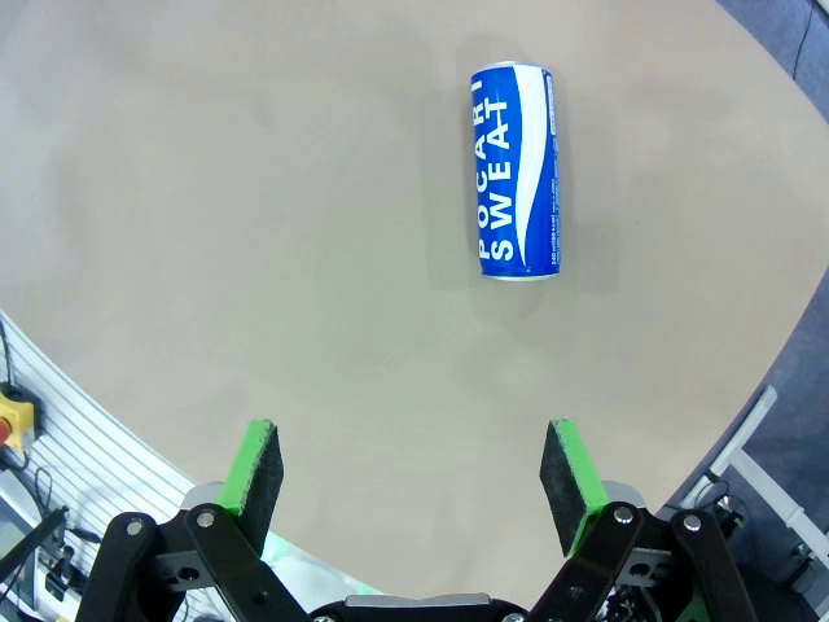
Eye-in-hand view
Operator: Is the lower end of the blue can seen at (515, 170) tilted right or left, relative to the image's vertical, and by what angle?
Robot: 4 degrees right
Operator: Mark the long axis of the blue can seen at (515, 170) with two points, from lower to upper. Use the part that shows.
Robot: (520, 279) and (505, 61)
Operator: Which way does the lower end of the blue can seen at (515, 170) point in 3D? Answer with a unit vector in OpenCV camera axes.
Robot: [0.07, 0.98, 0.19]
